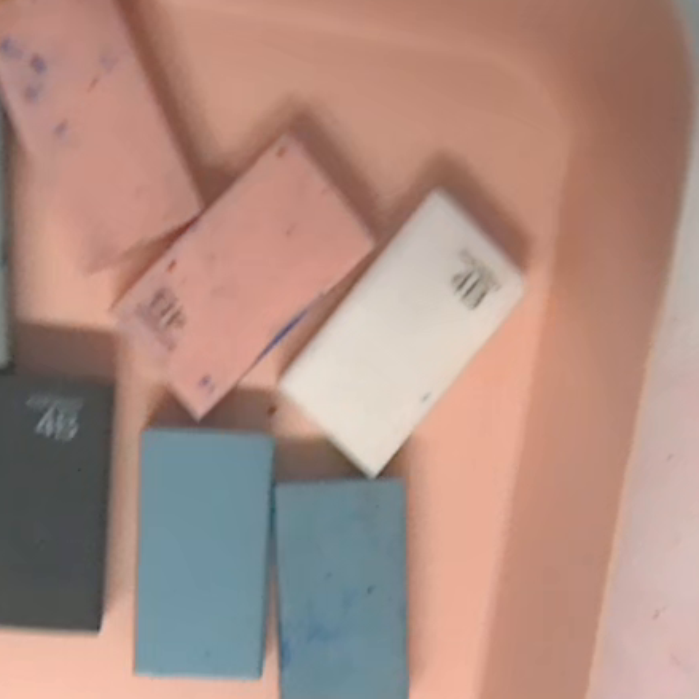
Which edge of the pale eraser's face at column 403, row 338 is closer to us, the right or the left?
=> Left.
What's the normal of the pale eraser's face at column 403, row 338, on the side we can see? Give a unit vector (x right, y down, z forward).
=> x=0.12, y=0.03, z=-0.99
